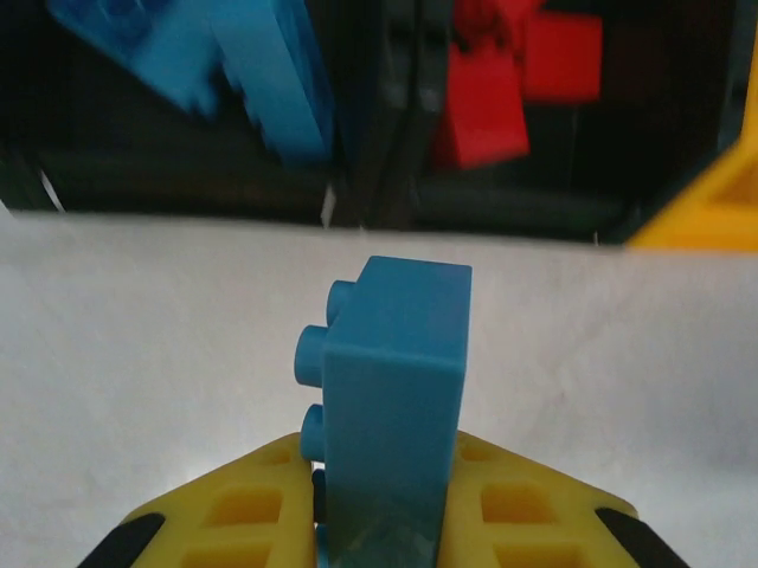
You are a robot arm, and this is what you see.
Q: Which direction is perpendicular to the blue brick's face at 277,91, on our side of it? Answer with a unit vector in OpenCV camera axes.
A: x=0.06, y=0.82, z=-0.57
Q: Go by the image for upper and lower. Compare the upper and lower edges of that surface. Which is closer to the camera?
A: the upper edge
